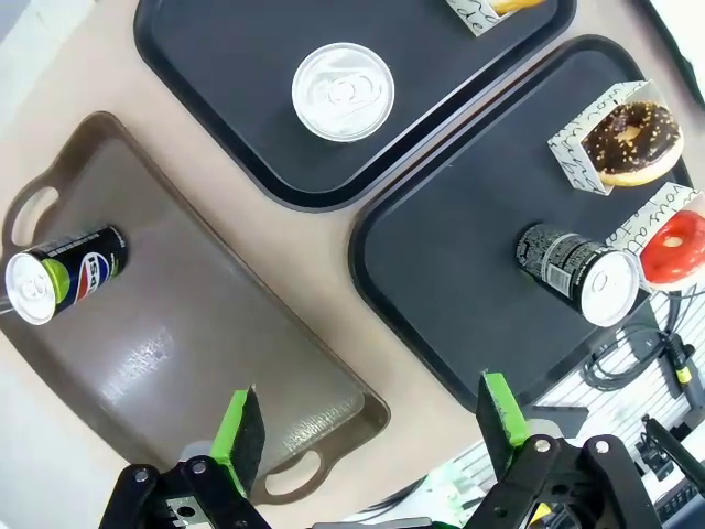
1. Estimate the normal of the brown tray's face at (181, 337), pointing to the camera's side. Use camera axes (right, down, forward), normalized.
x=0.03, y=0.29, z=-0.96
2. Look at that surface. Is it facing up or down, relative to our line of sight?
Down.
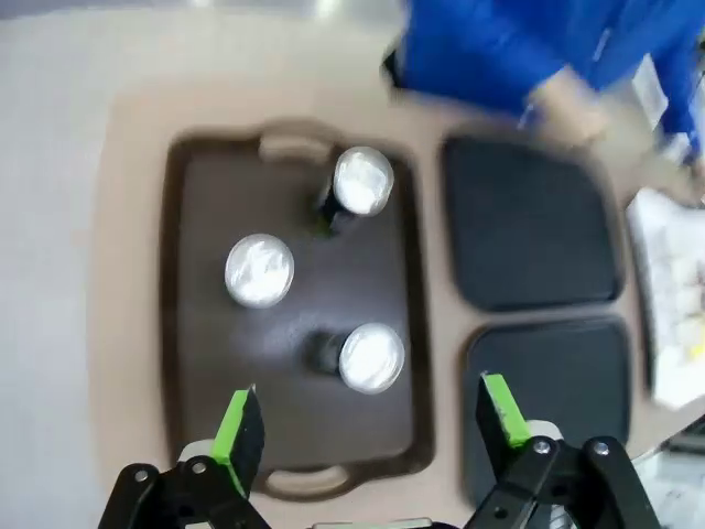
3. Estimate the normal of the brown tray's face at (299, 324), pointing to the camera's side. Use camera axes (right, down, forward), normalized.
x=0.26, y=-0.17, z=-0.95
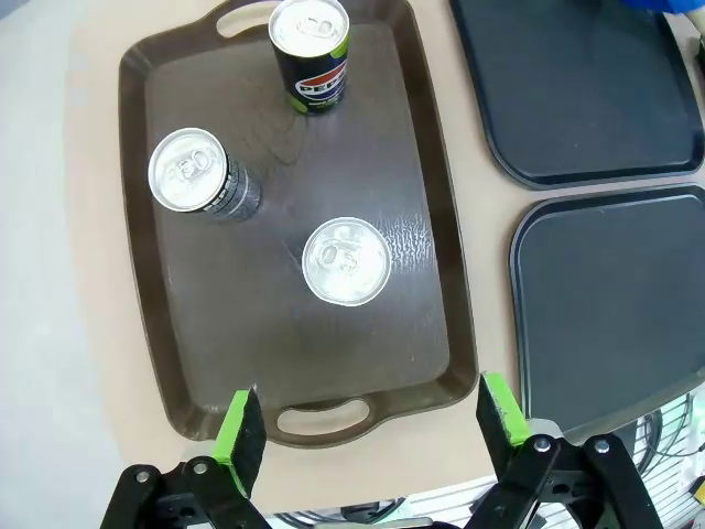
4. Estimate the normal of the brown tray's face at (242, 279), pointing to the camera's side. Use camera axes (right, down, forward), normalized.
x=0.04, y=0.05, z=-1.00
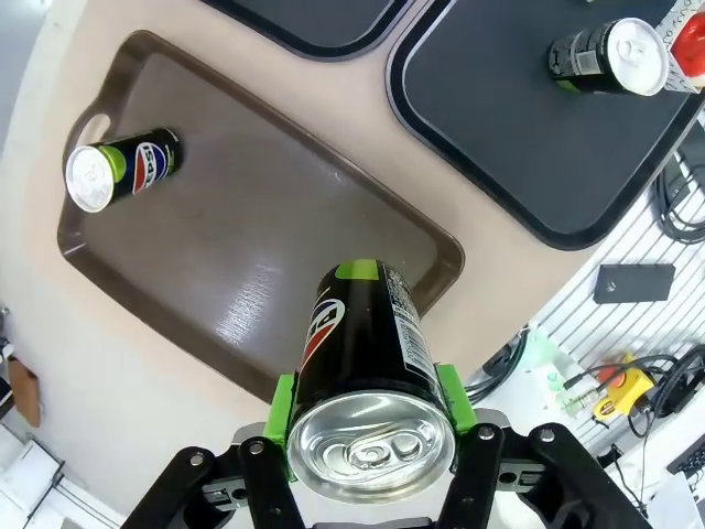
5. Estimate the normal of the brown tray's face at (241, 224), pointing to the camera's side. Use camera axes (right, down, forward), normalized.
x=-0.09, y=0.42, z=-0.90
